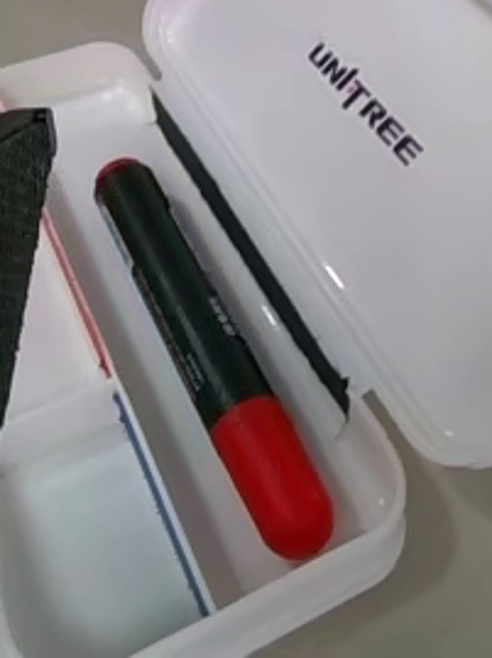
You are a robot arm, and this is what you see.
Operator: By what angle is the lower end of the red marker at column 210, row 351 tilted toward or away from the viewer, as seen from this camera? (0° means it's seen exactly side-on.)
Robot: 37° toward
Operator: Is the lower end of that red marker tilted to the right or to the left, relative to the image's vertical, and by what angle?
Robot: 28° right
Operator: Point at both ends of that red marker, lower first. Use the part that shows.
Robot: column 317, row 553 and column 112, row 163
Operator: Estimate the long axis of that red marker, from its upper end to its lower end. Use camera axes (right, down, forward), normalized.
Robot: x=0.42, y=0.71, z=-0.57
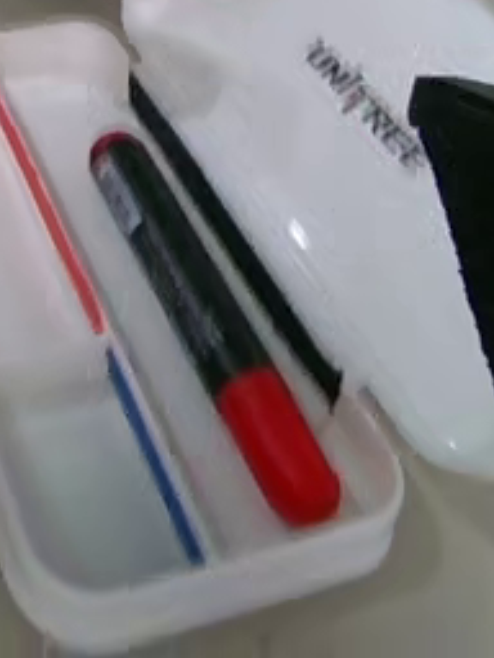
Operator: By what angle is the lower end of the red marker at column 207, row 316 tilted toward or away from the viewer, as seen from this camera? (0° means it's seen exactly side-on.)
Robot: 34° toward
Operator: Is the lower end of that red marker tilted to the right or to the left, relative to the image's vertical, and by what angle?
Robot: 29° right
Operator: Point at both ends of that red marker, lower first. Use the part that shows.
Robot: column 322, row 521 and column 104, row 136
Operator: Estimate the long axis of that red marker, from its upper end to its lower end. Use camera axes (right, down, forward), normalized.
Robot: x=0.43, y=0.74, z=-0.52
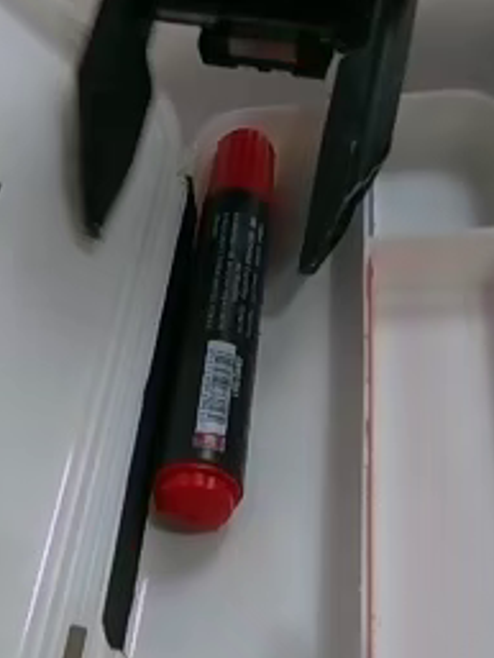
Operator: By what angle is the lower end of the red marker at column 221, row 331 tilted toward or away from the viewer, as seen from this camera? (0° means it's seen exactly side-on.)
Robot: 44° toward
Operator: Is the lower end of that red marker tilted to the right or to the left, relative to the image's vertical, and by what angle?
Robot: 8° left
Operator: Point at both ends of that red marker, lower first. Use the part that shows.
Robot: column 194, row 529 and column 248, row 129
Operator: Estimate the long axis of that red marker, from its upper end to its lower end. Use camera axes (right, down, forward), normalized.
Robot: x=-0.08, y=0.74, z=-0.67
